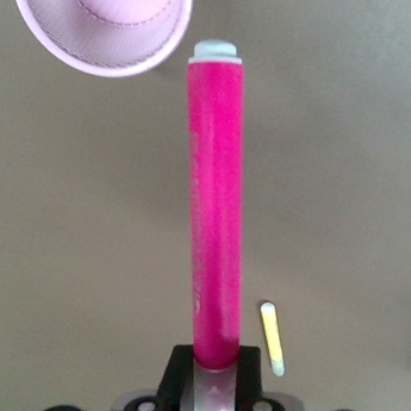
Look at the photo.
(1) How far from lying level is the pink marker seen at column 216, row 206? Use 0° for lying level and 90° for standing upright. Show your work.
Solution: Ends: lower column 219, row 368; upper column 213, row 40
Axis, upper to lower (right, down, forward): x=0.02, y=0.96, z=0.29
Up: x=0.06, y=0.57, z=-0.82
Result: 18°
